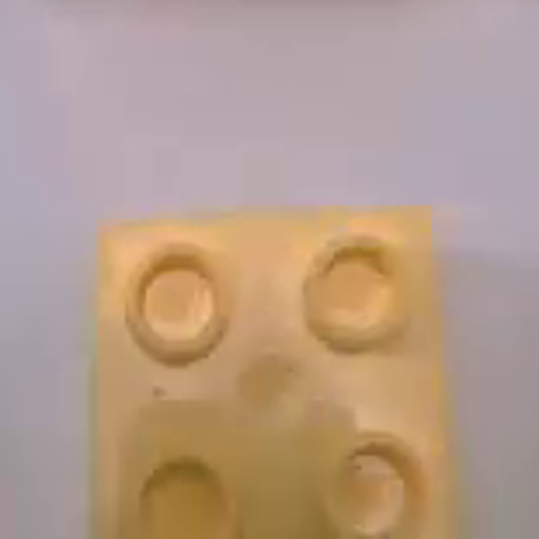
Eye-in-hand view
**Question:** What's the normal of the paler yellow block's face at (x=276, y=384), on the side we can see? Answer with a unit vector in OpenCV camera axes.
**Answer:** [0.06, -0.15, -0.99]

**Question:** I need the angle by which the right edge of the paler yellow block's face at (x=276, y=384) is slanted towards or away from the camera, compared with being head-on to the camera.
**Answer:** away from the camera by 4°

